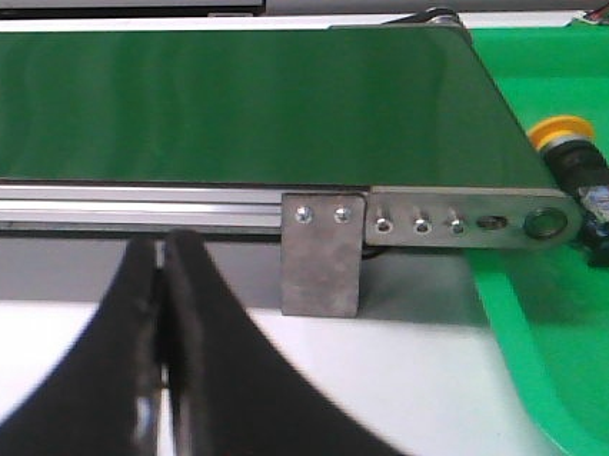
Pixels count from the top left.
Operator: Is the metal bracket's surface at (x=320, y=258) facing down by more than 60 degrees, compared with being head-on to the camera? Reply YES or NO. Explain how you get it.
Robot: Normal (right, down, forward): [0.04, 0.64, -0.77]
Result: NO
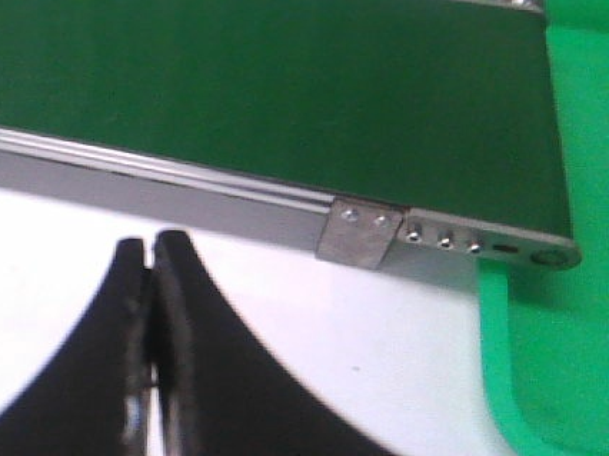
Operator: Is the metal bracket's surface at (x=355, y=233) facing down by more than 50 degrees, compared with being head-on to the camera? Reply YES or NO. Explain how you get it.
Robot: Normal (right, down, forward): [-0.12, 0.86, -0.49]
Result: YES
